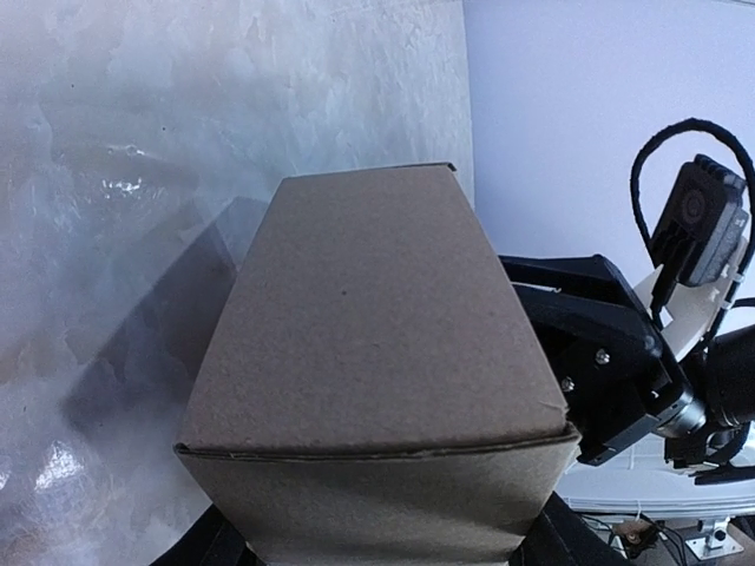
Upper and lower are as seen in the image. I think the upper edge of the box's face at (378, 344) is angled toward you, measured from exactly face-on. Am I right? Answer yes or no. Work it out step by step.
Normal (right, down, forward): [-0.06, -0.80, -0.60]
Result: No.
